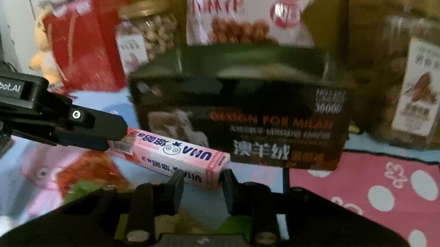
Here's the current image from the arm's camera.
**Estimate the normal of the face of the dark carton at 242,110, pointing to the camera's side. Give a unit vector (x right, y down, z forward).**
(-0.26, 0.52, -0.82)

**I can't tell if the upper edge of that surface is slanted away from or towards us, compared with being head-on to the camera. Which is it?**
Towards.

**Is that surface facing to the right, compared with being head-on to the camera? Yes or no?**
No.

